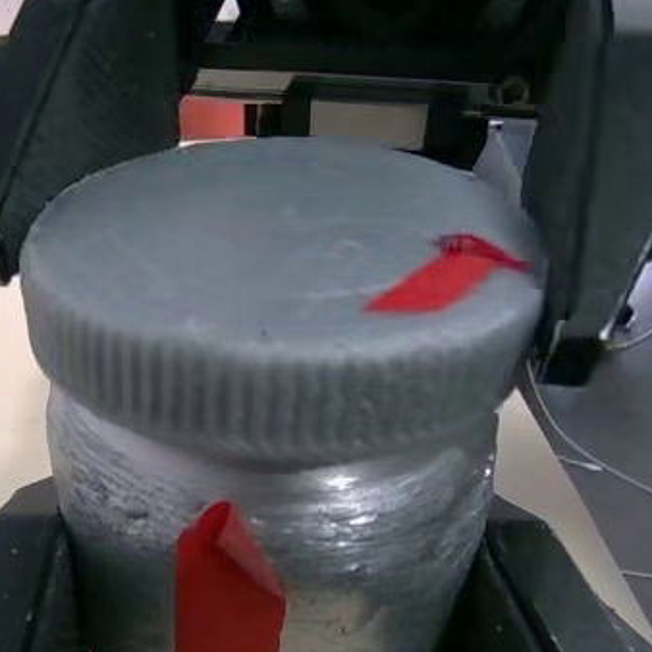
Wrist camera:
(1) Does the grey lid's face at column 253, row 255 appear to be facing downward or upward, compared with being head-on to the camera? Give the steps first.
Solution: Normal (right, down, forward): x=0.09, y=-0.84, z=-0.54
Result: Up
